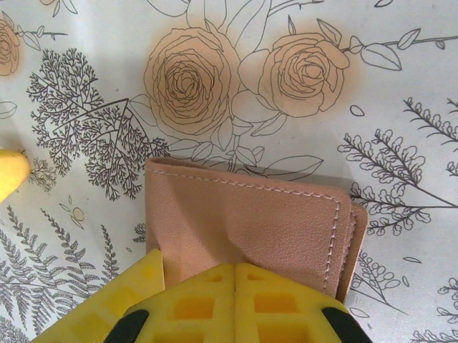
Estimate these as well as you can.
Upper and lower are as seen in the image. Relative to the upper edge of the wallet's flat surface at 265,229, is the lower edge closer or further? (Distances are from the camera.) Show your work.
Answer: Normal (right, down, forward): [-0.36, 0.18, -0.92]
Result: Further
